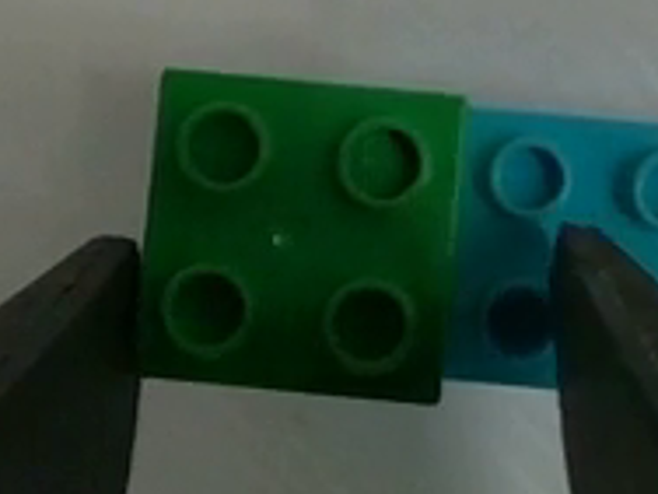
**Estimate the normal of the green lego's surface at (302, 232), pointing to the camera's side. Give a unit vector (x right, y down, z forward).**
[-0.07, 0.02, -1.00]

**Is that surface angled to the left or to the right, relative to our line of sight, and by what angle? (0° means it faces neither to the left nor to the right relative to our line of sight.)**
5° left

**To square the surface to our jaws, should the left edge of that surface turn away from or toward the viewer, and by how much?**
turn it 1° toward the viewer

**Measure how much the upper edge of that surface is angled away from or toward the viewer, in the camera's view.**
0°

